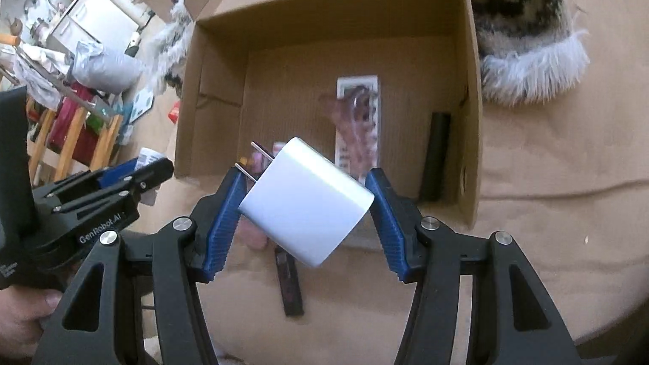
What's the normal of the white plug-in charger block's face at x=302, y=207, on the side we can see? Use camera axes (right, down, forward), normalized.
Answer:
x=-0.13, y=0.07, z=-0.99
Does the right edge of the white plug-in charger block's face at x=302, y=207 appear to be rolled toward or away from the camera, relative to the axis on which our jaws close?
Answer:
toward
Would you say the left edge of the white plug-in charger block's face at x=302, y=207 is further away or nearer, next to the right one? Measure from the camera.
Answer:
further away
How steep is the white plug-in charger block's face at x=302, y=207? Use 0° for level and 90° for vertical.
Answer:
21°
